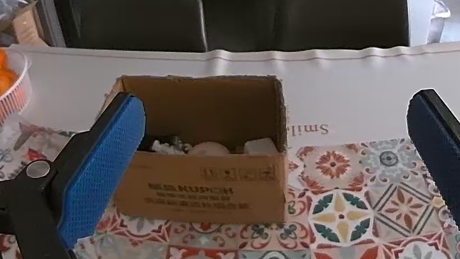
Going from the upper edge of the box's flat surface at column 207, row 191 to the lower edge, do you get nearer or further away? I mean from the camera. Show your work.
Normal (right, down, forward): [-0.07, 0.71, -0.70]
Result: Further away
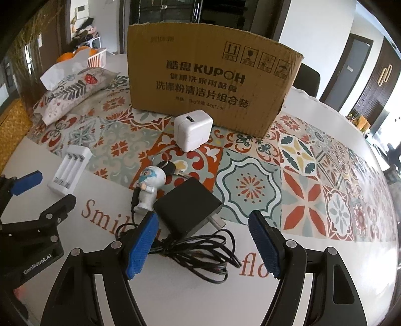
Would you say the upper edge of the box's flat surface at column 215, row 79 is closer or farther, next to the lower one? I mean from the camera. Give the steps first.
Normal (right, down, forward): [-0.23, 0.76, -0.61]
Result: Closer
